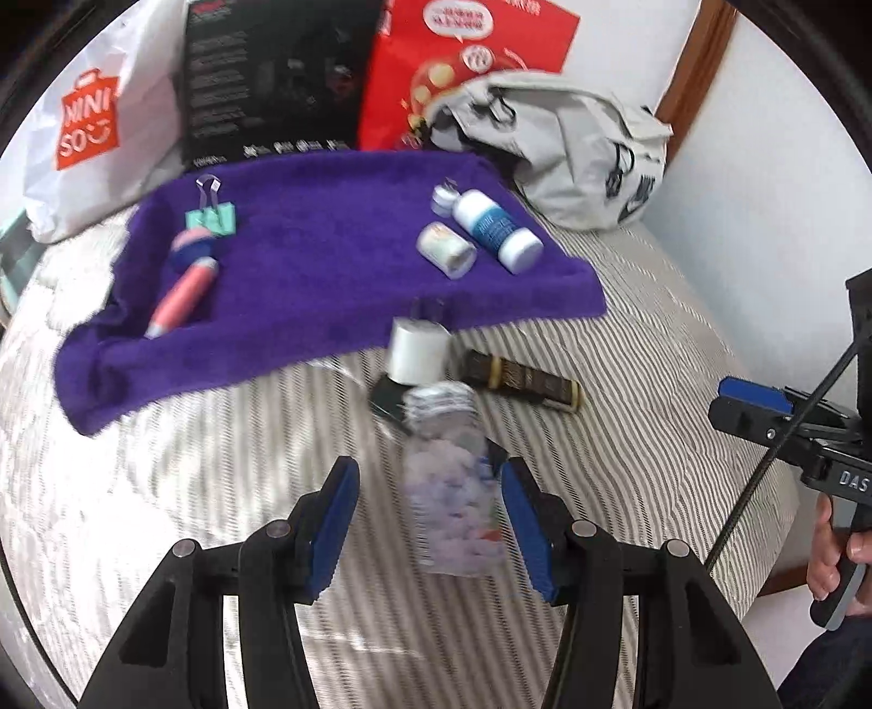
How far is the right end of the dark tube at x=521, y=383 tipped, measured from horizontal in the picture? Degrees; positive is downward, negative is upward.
16
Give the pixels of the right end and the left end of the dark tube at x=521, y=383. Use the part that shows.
x=584, y=401 and x=458, y=364
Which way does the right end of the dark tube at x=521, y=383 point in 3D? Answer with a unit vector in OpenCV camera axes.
[0.96, 0.27, 0.06]
